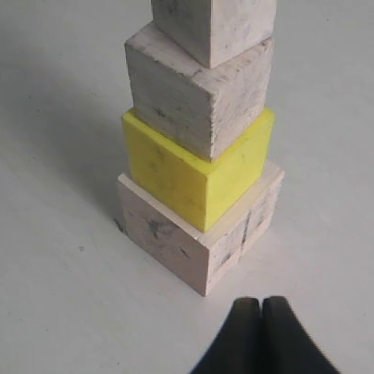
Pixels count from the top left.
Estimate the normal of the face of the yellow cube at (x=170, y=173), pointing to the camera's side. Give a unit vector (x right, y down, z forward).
(-0.65, 0.61, -0.45)
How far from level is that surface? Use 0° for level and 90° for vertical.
90 deg
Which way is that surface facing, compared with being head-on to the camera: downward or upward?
down
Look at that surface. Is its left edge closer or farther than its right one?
farther
